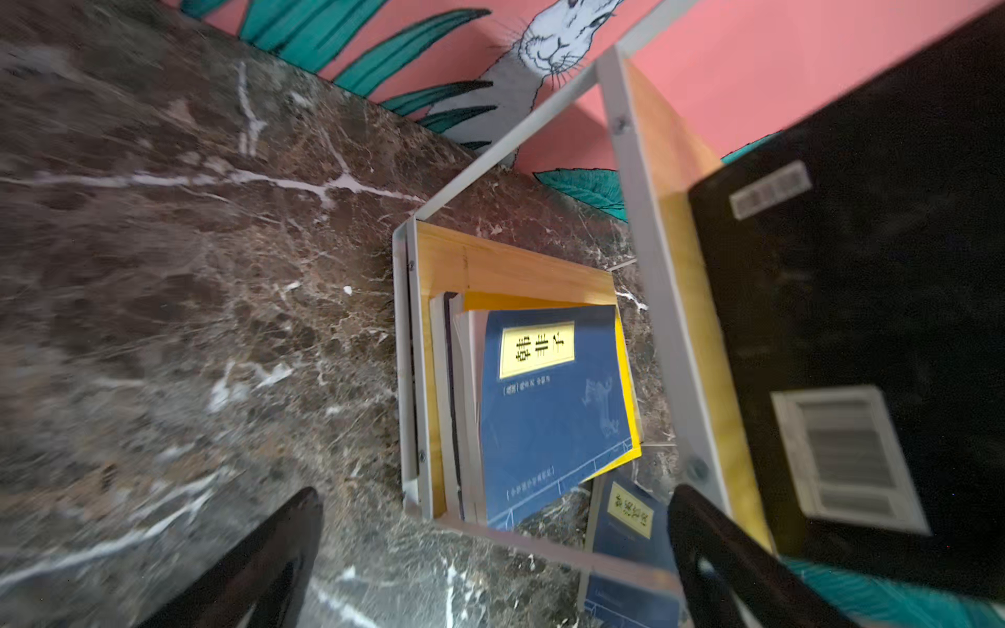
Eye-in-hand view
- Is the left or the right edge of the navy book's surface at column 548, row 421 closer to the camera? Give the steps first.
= Normal (right, down, forward): [0.67, -0.08, -0.74]
Result: left
